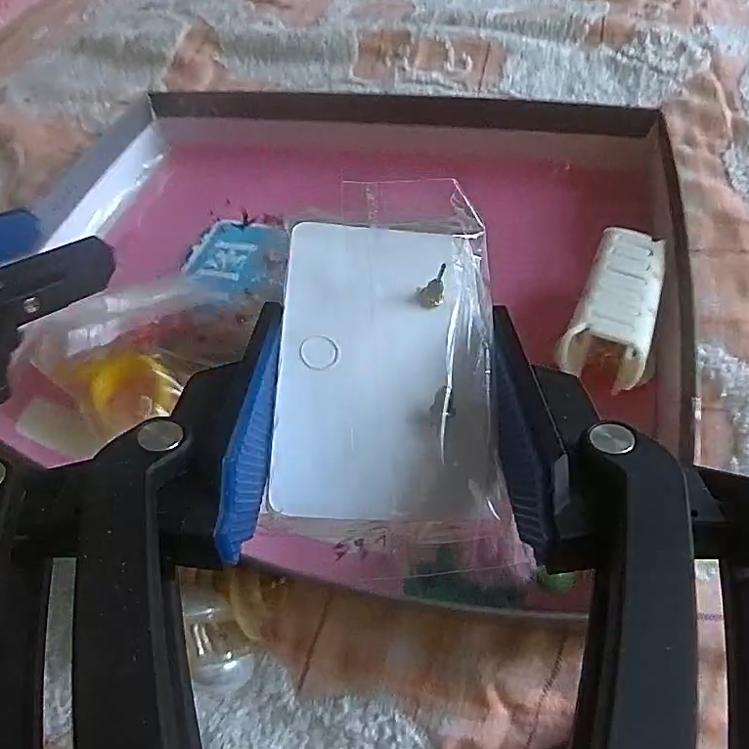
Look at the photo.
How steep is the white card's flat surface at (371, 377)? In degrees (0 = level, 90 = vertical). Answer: 9 deg
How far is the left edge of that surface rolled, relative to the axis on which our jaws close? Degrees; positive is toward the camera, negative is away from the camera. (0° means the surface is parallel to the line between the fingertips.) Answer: -2
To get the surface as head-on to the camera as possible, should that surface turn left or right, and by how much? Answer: turn it right by 3 deg
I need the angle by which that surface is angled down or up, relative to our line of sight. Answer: up by 24 deg
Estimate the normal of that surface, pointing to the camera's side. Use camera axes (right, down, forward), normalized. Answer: x=-0.04, y=-0.42, z=-0.91
